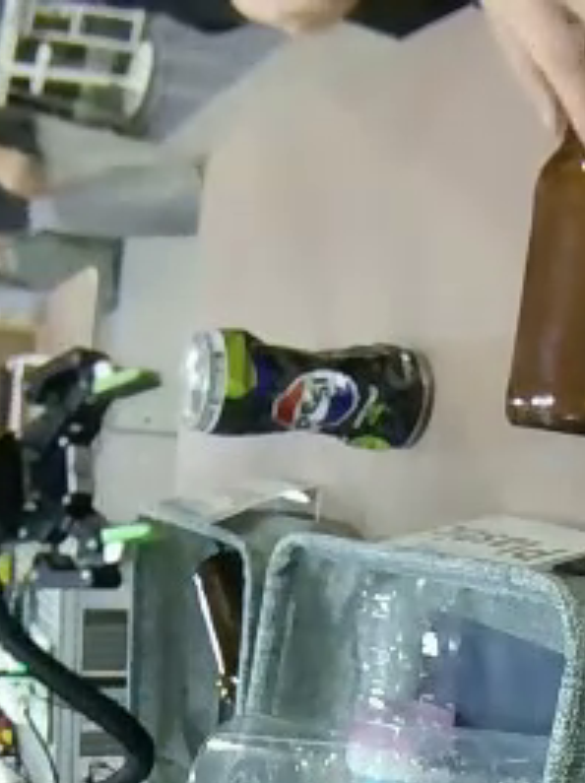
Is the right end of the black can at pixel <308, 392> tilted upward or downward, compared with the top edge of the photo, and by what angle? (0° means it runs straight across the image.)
Downward by 5 deg
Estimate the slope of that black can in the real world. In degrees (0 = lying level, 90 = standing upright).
85 deg
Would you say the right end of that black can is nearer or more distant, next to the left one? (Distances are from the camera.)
More distant
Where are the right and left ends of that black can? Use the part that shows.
<432, 403> and <184, 383>
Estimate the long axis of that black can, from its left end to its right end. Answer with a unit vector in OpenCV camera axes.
x=0.95, y=0.08, z=0.31
